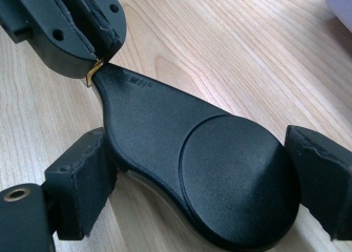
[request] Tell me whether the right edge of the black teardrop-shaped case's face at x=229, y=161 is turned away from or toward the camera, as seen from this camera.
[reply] Away.
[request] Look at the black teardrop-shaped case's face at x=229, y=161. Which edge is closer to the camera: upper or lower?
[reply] Lower.
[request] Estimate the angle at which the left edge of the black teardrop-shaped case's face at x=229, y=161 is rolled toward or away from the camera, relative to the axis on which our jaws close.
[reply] 9° toward.
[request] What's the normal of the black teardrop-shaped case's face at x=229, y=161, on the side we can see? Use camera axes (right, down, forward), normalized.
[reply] x=0.15, y=-0.44, z=-0.89
